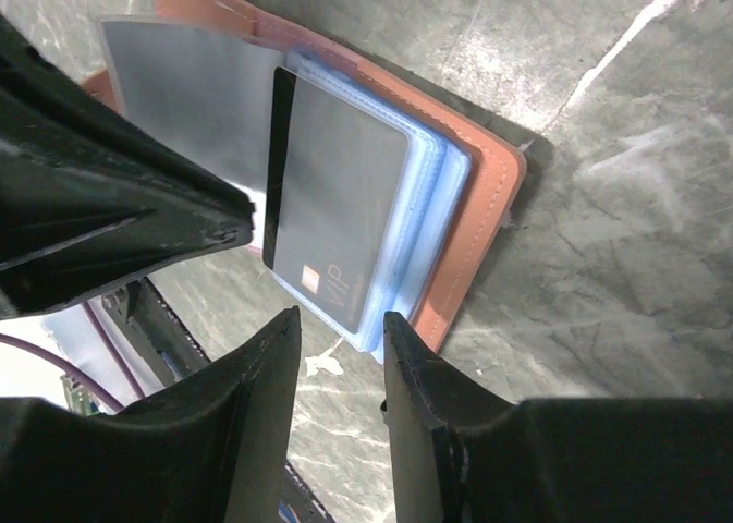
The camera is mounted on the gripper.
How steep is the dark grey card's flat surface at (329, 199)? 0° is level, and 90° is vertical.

2°

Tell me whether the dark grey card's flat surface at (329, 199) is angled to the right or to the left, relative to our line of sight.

To the left

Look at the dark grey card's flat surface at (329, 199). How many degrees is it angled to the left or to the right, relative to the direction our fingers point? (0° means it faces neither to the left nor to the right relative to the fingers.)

To the left by 40°

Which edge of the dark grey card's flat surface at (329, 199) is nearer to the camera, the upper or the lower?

The upper edge

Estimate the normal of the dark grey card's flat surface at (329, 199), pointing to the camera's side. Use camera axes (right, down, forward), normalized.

(-0.62, 0.42, -0.67)

